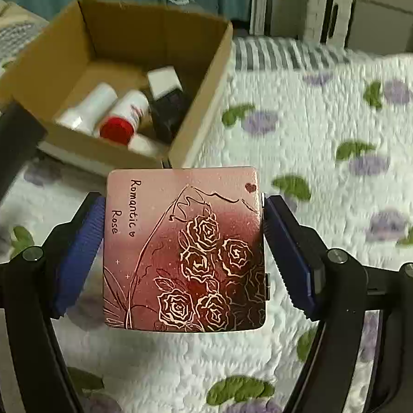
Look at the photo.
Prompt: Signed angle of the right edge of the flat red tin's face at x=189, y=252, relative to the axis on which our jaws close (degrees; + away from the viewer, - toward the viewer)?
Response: -5

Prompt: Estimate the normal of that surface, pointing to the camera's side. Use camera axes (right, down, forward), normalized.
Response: [-0.01, -0.17, -0.99]

